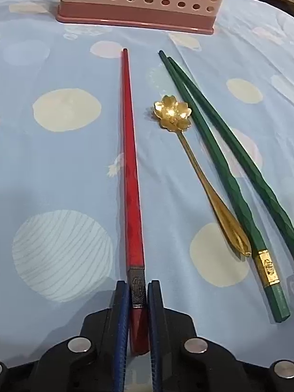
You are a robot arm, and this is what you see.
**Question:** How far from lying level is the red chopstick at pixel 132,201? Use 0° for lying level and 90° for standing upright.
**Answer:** 1 degree

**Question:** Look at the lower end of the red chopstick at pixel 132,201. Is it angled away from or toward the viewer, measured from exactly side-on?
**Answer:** toward the viewer

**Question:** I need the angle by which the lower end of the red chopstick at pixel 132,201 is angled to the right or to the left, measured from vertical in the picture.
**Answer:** to the right by 3 degrees

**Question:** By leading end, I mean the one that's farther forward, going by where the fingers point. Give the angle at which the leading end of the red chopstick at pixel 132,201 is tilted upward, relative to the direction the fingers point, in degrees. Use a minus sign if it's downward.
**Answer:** 44

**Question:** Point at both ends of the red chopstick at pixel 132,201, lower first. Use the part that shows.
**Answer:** 141,354 and 124,48

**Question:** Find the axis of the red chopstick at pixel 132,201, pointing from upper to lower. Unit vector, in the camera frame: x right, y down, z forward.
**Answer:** (0.07, 0.83, -0.55)

